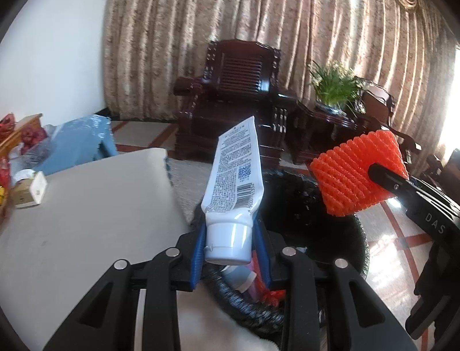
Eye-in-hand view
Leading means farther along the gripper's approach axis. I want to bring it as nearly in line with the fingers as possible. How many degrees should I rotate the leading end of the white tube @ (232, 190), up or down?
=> turn it 27 degrees down
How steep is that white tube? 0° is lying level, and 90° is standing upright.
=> 6 degrees
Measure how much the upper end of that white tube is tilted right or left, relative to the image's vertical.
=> 6 degrees right
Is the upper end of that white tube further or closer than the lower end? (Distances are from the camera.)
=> further
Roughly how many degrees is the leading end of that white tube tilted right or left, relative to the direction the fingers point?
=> 6 degrees right
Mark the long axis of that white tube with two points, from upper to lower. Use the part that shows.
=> (240, 115) and (224, 264)
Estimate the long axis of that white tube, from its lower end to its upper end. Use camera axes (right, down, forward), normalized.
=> x=0.09, y=-0.68, z=0.72
